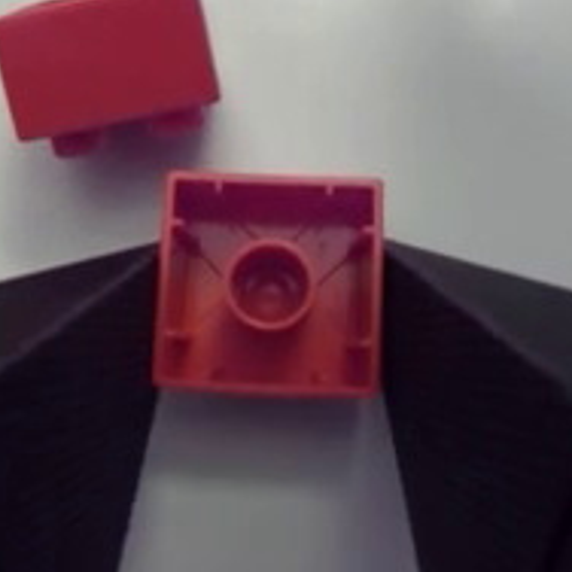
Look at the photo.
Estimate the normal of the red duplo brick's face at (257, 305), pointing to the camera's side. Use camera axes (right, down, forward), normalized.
x=0.03, y=-0.04, z=-1.00
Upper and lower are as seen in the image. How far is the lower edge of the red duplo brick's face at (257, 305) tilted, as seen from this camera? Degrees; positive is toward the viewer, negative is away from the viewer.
1
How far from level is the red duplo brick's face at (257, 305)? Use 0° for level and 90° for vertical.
3 deg
